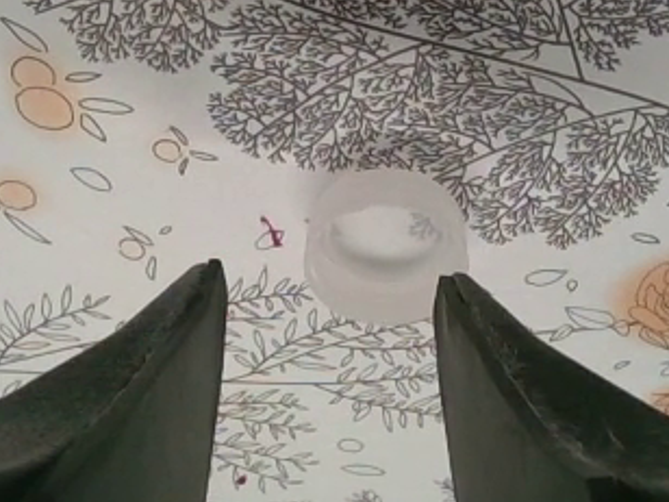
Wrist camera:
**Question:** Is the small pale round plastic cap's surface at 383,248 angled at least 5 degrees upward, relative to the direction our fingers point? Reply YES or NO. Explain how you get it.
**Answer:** Normal (right, down, forward): (-0.06, 0.66, -0.75)
Fingers: (0.01, -0.82, 0.58)
Result: YES

